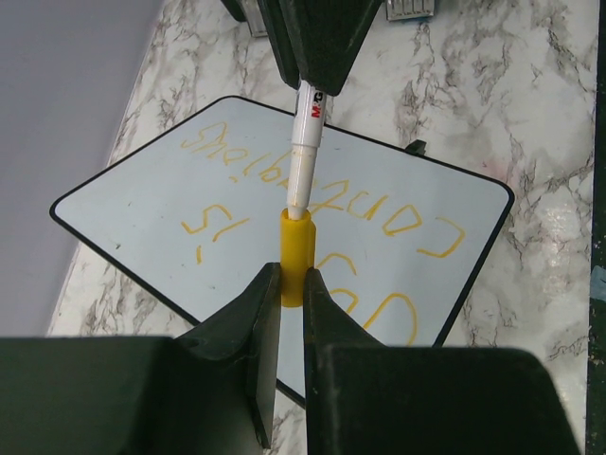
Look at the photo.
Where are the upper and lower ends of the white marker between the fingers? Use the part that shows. x=314, y=82 and x=295, y=219
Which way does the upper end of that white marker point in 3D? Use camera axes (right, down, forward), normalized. (0.14, -0.90, -0.42)
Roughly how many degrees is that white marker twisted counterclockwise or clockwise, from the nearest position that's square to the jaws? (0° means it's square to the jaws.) Clockwise by 9°.
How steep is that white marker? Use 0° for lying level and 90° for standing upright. 36°.
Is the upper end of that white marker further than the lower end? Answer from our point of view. No.
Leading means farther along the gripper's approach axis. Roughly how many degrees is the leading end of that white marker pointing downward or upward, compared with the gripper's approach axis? Upward by 66°.
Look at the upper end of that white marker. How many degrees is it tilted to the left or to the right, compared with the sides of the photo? To the right by 8°.
